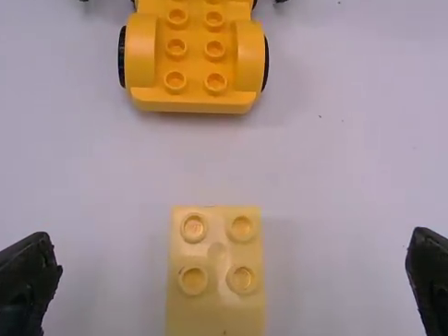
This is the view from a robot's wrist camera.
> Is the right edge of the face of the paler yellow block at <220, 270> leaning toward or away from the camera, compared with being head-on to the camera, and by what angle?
away from the camera by 7 degrees
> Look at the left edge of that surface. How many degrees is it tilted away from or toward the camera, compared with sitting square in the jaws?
toward the camera by 10 degrees
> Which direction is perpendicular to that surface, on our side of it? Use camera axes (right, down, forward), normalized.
x=0.14, y=-0.24, z=-0.96
